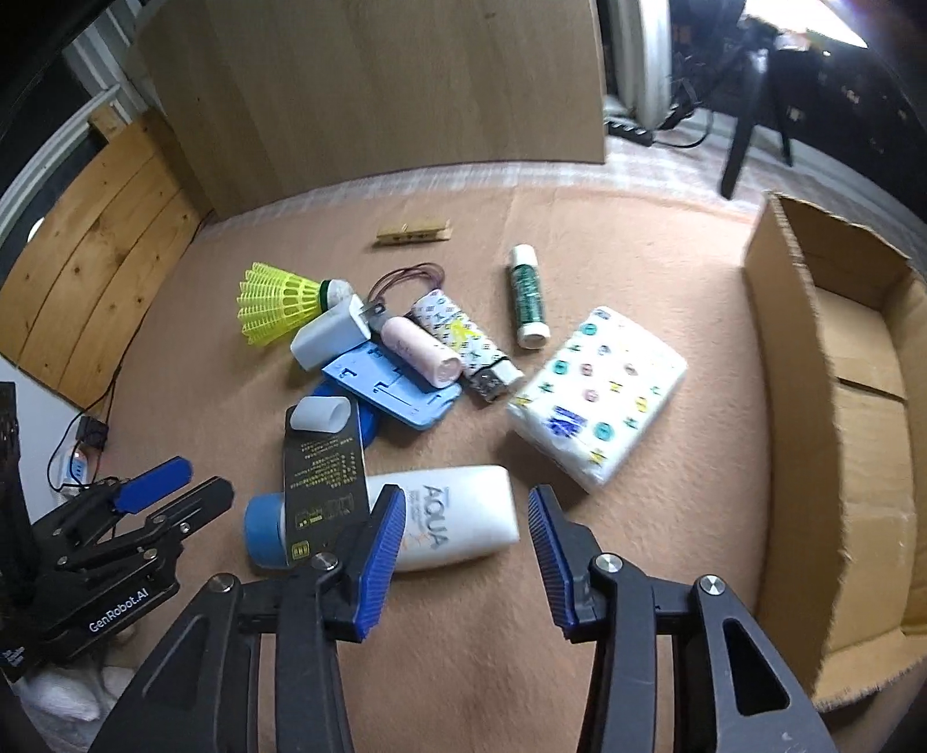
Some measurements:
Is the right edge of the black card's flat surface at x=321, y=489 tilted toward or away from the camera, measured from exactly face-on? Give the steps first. Normal (right, down, forward): [-0.23, -0.58, -0.78]
Result: Toward.
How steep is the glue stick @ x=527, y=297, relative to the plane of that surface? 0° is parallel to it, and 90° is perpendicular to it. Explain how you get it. Ends: lower x=532, y=350; upper x=520, y=244
Axis, upper to lower (right, down, forward): [-0.01, 0.89, -0.45]
Other normal: [-0.23, -0.58, -0.78]
Result: 9°.
